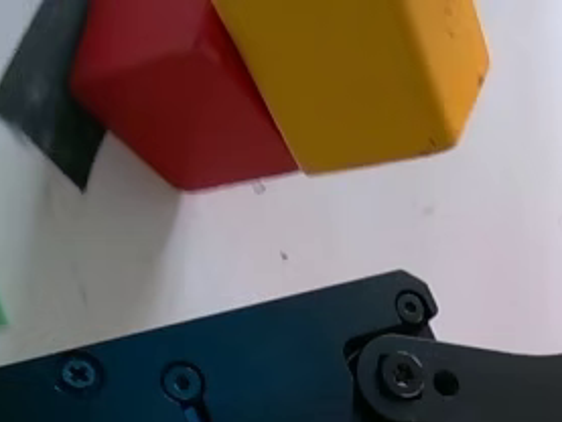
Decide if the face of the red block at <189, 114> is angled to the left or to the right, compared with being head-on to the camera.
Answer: left
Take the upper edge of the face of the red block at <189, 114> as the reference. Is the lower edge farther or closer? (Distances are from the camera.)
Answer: farther
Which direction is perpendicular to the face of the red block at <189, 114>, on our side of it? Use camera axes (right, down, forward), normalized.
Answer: (-0.26, 0.80, -0.53)
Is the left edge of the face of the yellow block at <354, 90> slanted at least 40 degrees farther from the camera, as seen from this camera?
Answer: no
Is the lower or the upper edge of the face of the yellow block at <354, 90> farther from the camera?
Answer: lower
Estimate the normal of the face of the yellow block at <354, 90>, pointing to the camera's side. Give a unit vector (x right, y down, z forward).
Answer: (-0.33, 0.57, -0.75)
